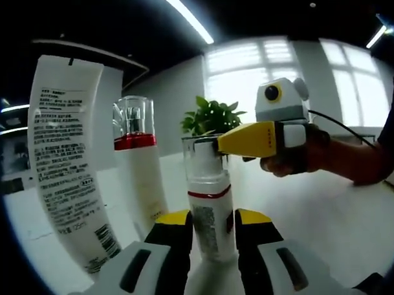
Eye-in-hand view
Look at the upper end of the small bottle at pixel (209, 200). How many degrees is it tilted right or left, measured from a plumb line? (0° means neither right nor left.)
2 deg left.
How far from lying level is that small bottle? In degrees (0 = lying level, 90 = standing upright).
82 deg.
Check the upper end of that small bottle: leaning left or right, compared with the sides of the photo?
Left.
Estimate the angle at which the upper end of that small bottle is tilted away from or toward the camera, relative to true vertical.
7 deg away from the camera.
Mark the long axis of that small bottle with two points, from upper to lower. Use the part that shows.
(200, 136) and (220, 262)
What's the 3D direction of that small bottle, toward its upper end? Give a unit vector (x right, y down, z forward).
[-0.13, -0.99, 0.07]
